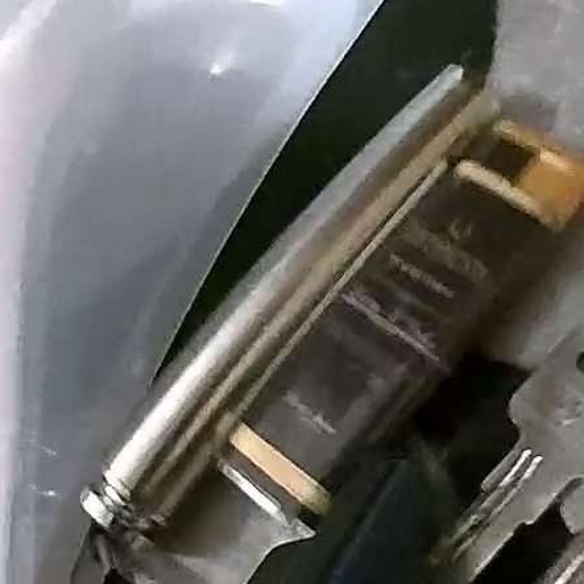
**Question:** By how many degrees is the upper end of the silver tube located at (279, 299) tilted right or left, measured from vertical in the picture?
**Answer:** Right by 39°

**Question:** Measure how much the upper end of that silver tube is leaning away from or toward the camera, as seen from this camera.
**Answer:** Away from the camera by 11°

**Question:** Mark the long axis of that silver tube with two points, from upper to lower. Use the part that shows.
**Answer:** (473, 79) and (108, 533)

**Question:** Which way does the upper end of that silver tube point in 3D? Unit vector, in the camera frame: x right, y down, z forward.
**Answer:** (0.64, -0.75, 0.19)

